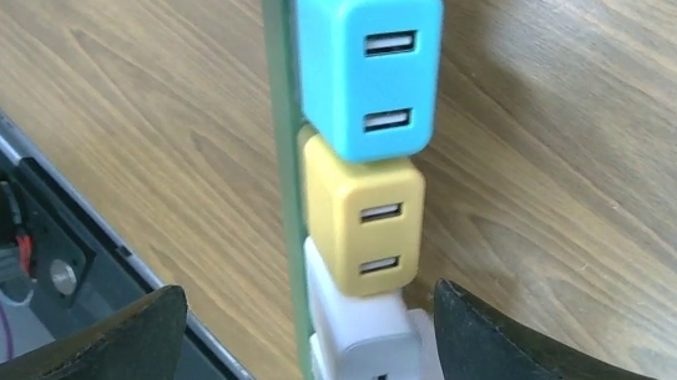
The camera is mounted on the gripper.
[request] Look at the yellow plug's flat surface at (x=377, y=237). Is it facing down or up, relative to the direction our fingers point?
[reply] up
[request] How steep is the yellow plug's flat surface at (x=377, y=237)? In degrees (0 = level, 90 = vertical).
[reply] 43 deg
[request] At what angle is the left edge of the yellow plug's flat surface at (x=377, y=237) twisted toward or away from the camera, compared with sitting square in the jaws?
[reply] toward by 12 deg
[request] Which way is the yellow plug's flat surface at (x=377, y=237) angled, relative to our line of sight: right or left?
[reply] right
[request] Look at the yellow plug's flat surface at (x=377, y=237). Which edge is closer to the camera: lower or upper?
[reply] upper
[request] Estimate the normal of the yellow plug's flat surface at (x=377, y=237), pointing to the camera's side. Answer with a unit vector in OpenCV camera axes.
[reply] x=0.23, y=0.44, z=-0.87
